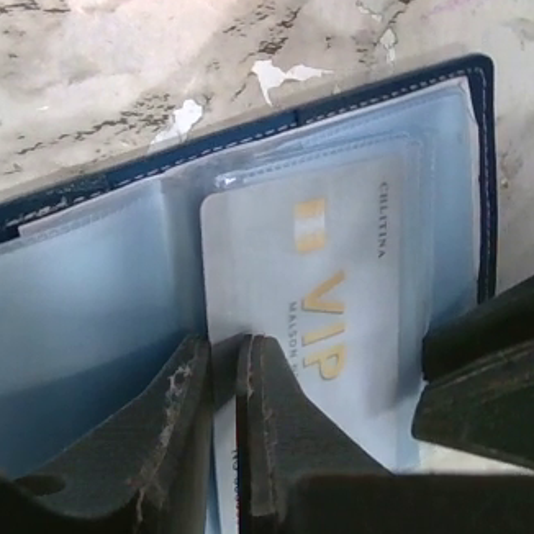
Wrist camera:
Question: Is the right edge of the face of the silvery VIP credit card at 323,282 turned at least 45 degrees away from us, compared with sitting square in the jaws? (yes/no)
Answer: No

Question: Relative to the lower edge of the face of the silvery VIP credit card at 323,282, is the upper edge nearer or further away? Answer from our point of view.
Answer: Nearer

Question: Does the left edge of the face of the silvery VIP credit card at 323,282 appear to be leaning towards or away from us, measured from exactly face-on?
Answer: Towards

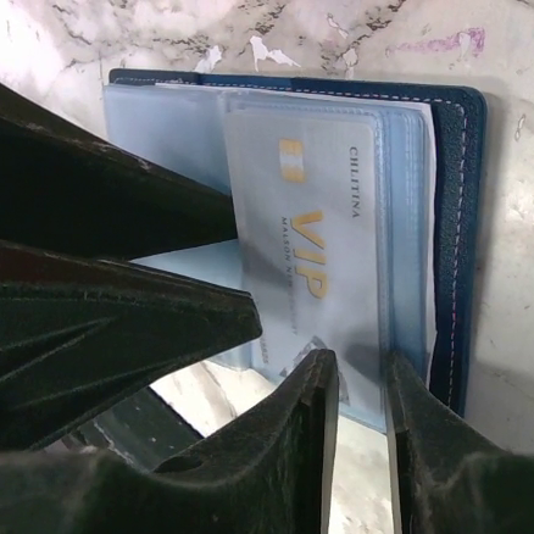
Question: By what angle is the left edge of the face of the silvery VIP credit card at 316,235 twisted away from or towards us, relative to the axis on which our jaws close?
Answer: 34 degrees away

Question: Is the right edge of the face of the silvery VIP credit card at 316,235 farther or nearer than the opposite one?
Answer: Nearer

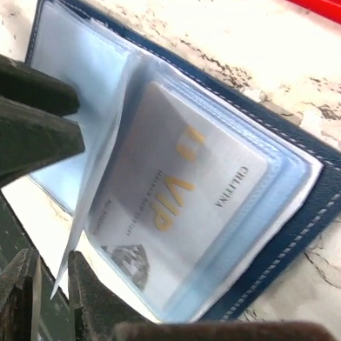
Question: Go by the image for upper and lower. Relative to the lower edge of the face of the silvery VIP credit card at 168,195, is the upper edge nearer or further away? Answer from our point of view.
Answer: Nearer

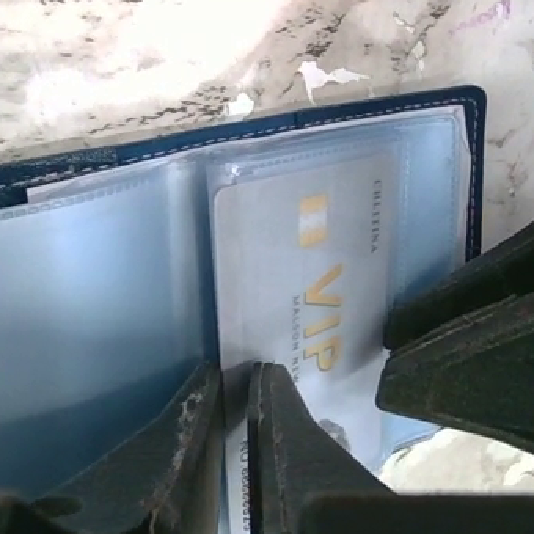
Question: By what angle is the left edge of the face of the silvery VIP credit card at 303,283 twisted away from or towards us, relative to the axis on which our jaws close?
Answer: 36 degrees towards

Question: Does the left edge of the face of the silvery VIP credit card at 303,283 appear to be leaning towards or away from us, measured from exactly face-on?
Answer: Towards

